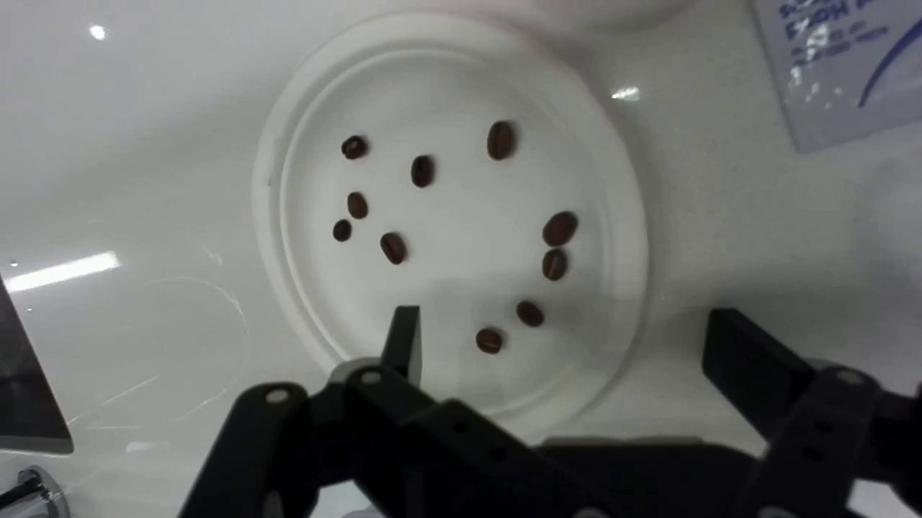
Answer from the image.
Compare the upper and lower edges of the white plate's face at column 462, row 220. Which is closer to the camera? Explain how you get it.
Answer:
Normal (right, down, forward): [-0.44, 0.28, -0.85]
Result: upper
